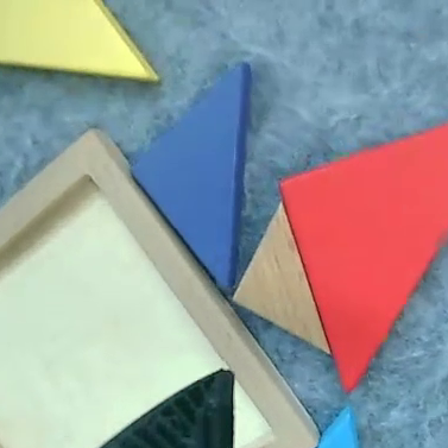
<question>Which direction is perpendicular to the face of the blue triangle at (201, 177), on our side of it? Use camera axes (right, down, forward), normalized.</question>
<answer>(-0.29, 0.14, -0.94)</answer>
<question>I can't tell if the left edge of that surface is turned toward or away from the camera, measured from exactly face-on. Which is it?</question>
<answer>Away</answer>
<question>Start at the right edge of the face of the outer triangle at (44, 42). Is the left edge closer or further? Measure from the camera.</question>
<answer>Further</answer>
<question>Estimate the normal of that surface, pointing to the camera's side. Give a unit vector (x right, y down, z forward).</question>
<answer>(-0.30, 0.12, -0.95)</answer>
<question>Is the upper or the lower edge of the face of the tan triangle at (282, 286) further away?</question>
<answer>Lower</answer>
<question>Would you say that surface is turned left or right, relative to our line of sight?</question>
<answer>Left</answer>
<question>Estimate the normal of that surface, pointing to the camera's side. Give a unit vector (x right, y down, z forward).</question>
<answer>(-0.31, 0.15, -0.94)</answer>
